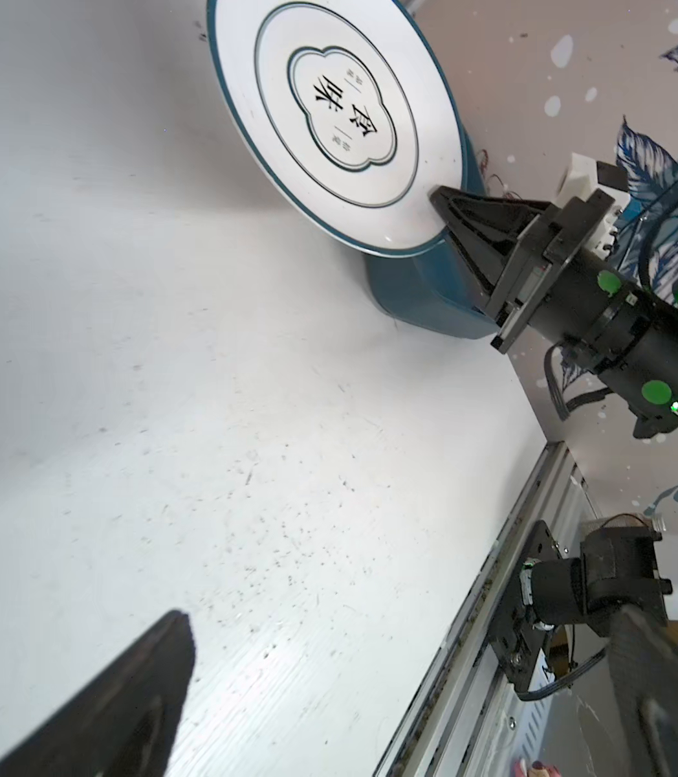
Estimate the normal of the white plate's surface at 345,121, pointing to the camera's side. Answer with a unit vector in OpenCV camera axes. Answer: [0.53, -0.11, -0.84]
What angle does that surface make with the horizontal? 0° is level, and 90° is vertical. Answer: 17°
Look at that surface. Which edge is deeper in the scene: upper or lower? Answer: upper
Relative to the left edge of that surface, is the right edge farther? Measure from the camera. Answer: yes
